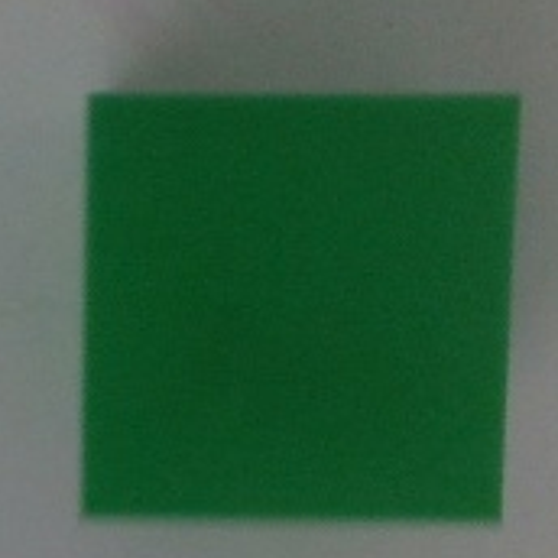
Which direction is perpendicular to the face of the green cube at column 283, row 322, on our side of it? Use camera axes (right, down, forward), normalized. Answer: [0.09, 0.05, -0.99]
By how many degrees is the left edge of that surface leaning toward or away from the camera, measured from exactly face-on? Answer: 5° toward
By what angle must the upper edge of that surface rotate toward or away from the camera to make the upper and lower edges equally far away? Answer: turn it 5° away from the camera
